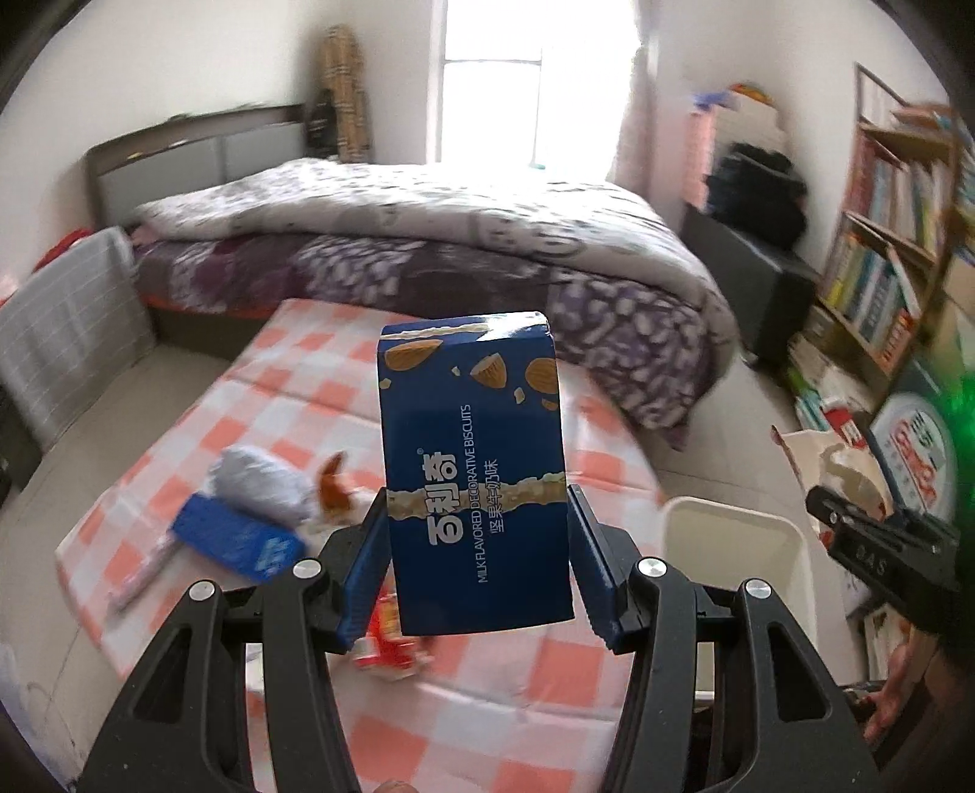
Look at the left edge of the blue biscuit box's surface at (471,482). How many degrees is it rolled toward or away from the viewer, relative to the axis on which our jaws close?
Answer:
1 deg away
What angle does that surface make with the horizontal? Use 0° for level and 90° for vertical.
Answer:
44 deg
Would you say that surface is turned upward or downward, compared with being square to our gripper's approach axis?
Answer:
Up
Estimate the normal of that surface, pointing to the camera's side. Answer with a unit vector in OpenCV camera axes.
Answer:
[0.01, -0.12, -0.99]
